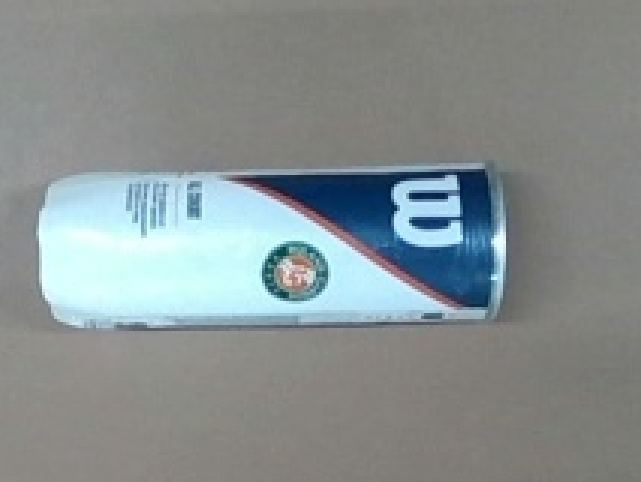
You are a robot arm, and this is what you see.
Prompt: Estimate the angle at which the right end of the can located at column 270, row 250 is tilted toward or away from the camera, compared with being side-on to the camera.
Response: 2° toward the camera

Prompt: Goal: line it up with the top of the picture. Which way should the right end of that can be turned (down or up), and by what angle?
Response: turn it 1° down

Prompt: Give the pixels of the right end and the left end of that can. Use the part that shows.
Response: column 503, row 244 and column 39, row 255

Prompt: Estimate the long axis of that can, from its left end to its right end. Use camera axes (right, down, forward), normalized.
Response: (1.00, -0.02, 0.01)

